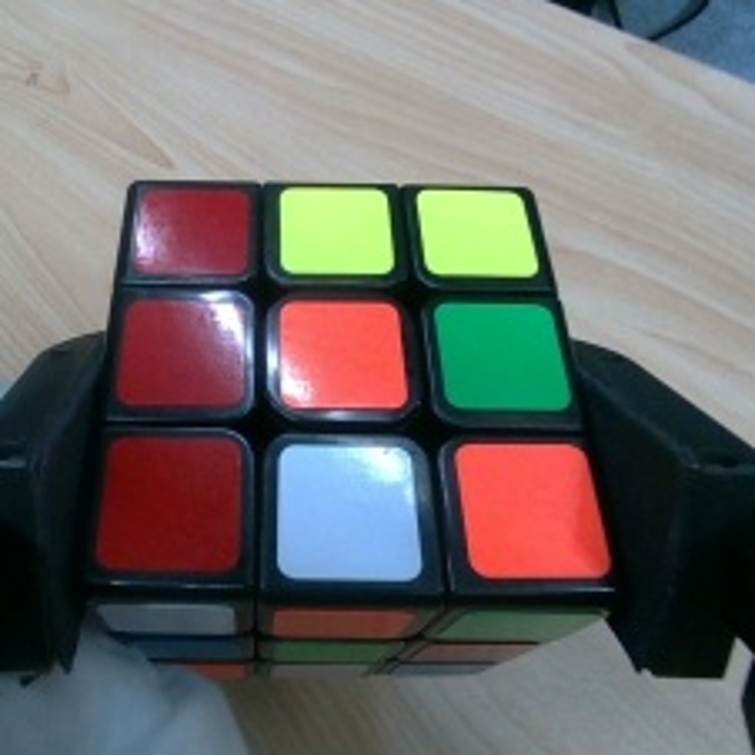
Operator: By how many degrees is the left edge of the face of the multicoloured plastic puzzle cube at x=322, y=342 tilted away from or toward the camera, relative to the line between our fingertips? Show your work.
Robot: Normal (right, down, forward): [0.15, -0.49, -0.86]
Line between the fingertips: [0.98, 0.00, 0.18]
Result: 0 degrees
